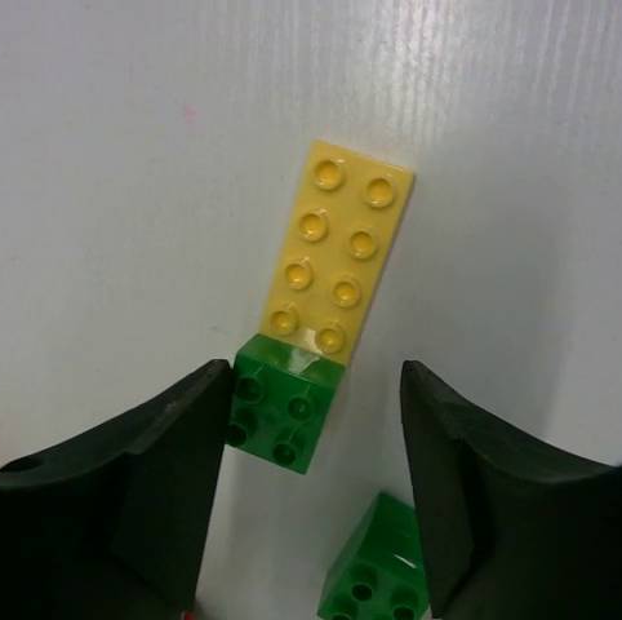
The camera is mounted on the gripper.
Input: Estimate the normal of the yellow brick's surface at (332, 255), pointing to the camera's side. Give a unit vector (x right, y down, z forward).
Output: [-0.21, 0.17, -0.96]
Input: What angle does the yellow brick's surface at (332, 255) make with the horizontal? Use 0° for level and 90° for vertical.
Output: 6°
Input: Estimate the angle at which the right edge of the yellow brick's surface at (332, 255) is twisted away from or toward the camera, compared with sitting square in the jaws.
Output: 9° toward the camera
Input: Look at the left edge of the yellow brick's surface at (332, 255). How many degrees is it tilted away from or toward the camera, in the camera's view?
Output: 10° away from the camera
